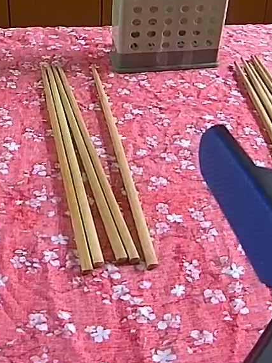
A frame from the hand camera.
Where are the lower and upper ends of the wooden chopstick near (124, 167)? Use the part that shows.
(152, 267) and (93, 66)
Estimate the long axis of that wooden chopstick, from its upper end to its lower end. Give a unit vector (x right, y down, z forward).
x=0.23, y=0.69, z=-0.68
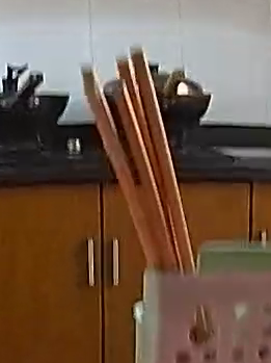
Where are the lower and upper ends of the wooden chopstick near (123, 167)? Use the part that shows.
(161, 269) and (81, 67)
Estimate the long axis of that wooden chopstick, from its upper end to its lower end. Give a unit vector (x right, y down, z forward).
x=0.31, y=0.83, z=0.46
